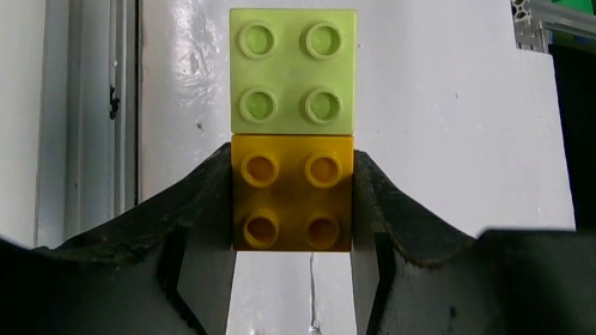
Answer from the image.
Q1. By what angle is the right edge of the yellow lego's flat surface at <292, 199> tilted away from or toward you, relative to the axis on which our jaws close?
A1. 0 deg

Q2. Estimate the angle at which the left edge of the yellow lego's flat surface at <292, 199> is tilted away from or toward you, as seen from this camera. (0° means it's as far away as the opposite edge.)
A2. Away from me by 3 deg

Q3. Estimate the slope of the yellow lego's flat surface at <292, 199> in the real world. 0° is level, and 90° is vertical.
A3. 38 deg

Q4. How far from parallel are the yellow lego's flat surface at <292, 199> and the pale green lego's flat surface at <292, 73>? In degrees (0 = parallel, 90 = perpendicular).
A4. 1 deg

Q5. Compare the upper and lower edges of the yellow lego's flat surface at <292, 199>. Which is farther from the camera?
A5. The lower edge

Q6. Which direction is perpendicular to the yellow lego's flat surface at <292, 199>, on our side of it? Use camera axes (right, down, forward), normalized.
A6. (-0.04, 0.25, -0.97)

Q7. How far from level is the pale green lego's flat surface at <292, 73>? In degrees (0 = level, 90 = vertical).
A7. 37 deg

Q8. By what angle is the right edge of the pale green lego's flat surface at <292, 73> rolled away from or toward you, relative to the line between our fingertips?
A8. Away from me by 1 deg

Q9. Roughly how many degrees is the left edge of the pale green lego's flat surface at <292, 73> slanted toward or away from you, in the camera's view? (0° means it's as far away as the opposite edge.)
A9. Away from me by 2 deg

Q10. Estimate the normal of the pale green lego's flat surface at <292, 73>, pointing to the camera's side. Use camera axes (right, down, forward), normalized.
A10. (-0.02, 0.25, -0.97)

